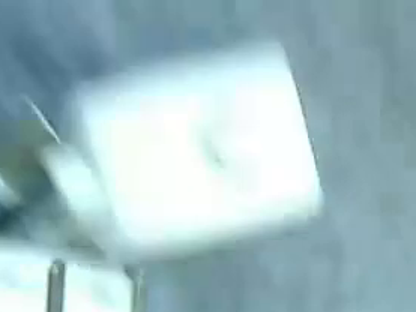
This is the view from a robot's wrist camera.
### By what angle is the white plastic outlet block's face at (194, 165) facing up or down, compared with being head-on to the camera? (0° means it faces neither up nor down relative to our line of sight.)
Up by 9°.

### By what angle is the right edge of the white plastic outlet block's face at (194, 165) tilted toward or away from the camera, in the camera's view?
Away from the camera by 17°.

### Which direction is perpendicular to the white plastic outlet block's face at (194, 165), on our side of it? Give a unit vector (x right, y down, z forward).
x=0.31, y=-0.16, z=-0.94

